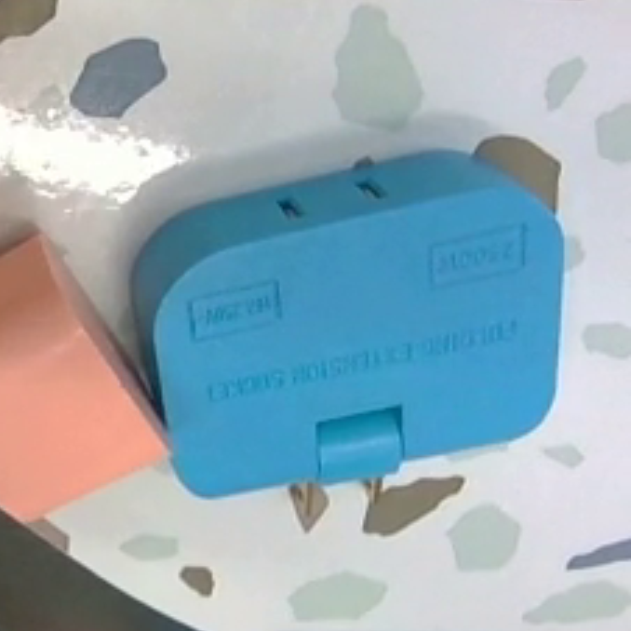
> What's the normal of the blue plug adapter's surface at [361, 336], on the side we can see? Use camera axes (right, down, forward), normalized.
(0.35, 0.52, -0.78)
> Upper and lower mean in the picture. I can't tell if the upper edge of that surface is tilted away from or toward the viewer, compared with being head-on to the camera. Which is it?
Toward the viewer.
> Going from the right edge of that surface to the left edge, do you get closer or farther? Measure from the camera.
Closer.
